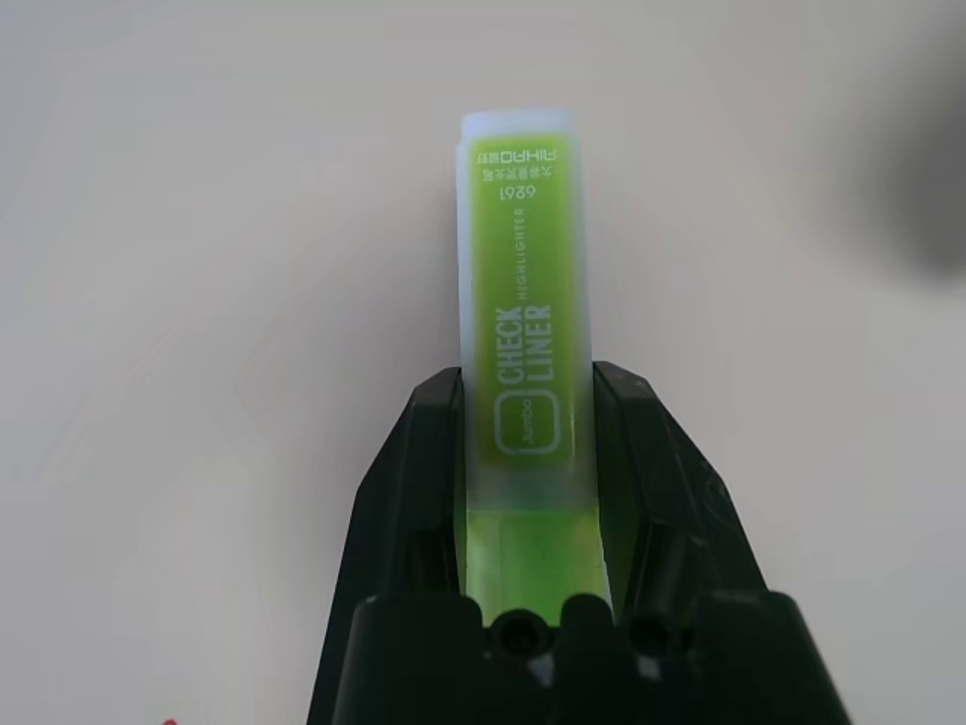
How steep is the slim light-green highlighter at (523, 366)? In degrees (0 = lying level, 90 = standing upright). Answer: 7 degrees.
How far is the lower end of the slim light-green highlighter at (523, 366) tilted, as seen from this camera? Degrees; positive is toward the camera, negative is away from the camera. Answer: 7
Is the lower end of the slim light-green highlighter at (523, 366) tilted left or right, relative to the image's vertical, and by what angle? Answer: 2 degrees right.
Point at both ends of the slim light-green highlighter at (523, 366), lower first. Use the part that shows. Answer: (534, 623) and (512, 110)
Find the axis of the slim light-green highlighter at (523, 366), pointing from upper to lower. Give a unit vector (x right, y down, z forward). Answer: x=0.04, y=0.99, z=-0.11
